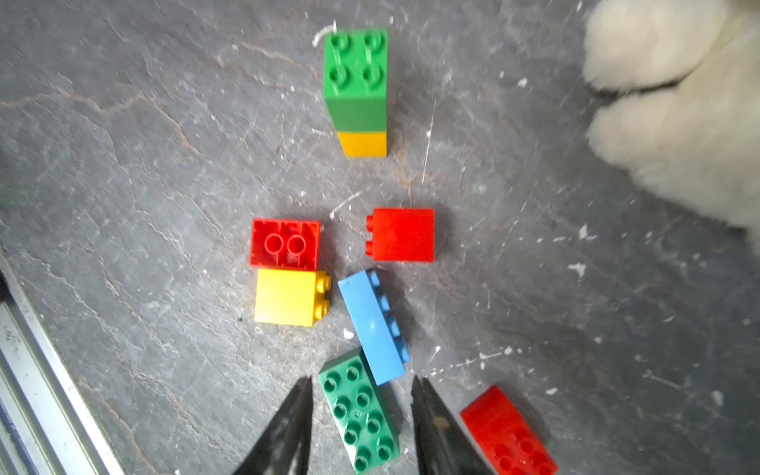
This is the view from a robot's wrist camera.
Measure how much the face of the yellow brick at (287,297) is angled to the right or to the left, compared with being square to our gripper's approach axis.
4° to the left
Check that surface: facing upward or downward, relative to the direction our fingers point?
upward
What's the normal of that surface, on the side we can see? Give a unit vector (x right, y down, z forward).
(-0.02, -0.08, -1.00)
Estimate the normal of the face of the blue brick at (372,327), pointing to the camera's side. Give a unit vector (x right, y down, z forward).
(-0.05, -0.06, -1.00)
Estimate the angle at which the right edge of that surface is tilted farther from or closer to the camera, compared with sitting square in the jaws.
6° closer to the camera
